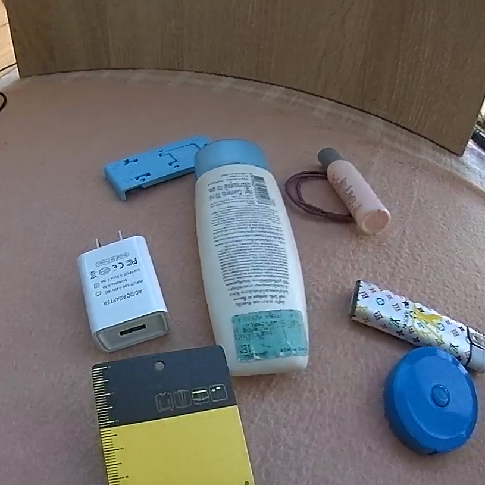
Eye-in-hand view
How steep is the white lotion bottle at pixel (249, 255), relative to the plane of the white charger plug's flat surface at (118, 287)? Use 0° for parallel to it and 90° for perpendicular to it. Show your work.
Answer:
Ends: upper (225, 139); lower (268, 374)
Axis, lower to upper (right, down, forward): x=-0.13, y=-0.78, z=0.61
Other normal: x=0.01, y=-0.63, z=-0.77
Result: 1°.
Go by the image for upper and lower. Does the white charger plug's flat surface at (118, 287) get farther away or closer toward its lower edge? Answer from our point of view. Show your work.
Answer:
Normal (right, down, forward): x=0.01, y=-0.63, z=-0.77
Result: Closer.
